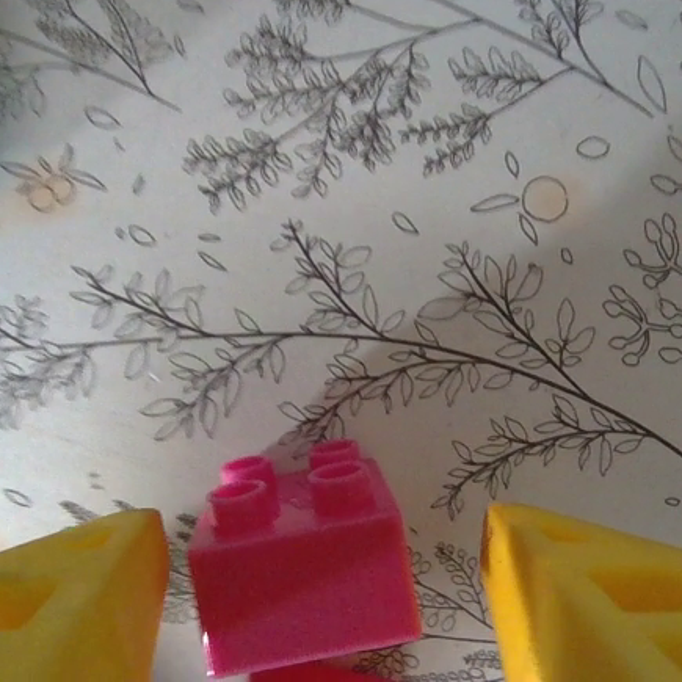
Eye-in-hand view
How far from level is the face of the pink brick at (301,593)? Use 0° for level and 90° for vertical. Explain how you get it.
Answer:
Normal (right, down, forward): x=0.06, y=0.09, z=-0.99
Up: x=0.07, y=0.07, z=-1.00
Result: 1°
